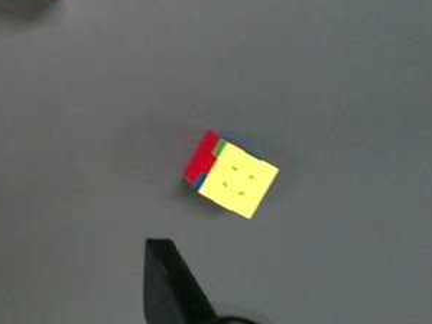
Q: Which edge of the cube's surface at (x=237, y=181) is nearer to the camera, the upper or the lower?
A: Upper.
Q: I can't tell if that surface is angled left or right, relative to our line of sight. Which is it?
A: Right.
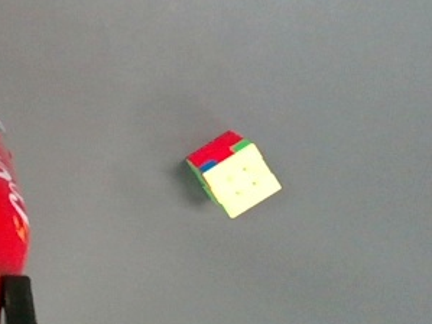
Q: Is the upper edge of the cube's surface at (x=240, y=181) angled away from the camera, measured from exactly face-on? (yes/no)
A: No.
